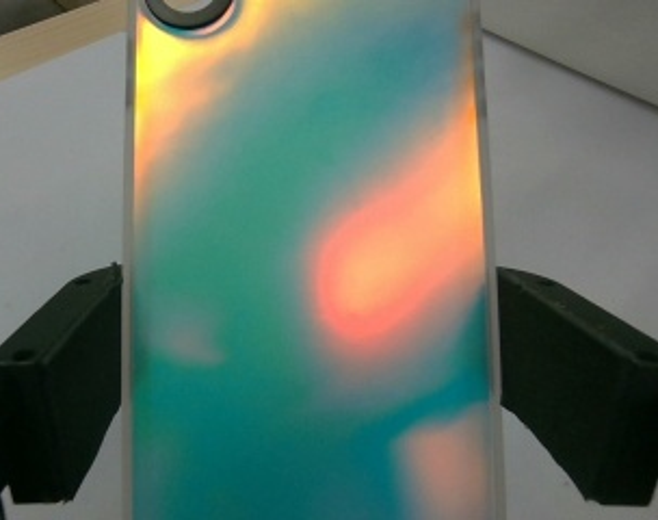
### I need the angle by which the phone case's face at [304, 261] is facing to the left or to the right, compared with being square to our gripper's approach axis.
2 deg to the right.

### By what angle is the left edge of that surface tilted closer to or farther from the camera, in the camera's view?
6 deg closer to the camera.

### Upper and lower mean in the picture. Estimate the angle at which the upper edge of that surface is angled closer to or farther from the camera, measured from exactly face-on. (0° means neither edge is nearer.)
5 deg farther from the camera.

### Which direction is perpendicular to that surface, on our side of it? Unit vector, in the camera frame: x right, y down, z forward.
(0.16, -0.09, -0.98)

